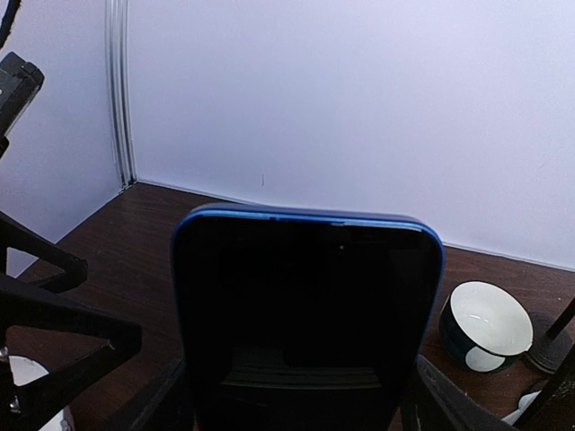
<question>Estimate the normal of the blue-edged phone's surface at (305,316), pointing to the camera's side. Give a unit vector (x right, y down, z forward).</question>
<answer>[-0.01, 0.23, -0.97]</answer>
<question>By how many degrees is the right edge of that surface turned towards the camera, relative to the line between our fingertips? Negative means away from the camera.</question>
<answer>-1</answer>
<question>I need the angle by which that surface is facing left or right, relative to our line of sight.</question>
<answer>Right by 3 deg</answer>
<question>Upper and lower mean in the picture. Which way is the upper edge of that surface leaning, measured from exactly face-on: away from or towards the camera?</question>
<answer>Towards</answer>
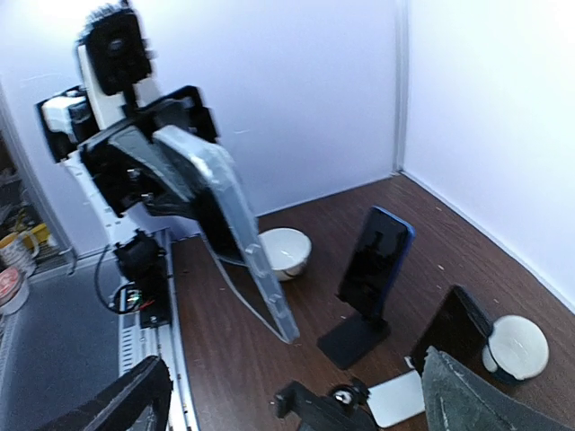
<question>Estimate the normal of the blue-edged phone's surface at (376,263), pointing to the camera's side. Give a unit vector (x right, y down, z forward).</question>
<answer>[-0.79, 0.04, -0.61]</answer>
